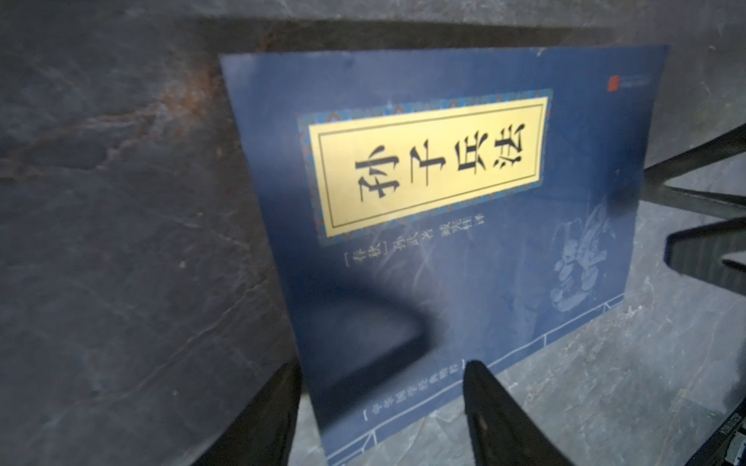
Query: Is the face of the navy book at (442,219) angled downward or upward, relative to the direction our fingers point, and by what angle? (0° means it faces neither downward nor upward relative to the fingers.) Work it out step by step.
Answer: Normal (right, down, forward): x=0.37, y=0.26, z=-0.89
Fingers: x=0.00, y=-0.46, z=0.89
Result: 11° up
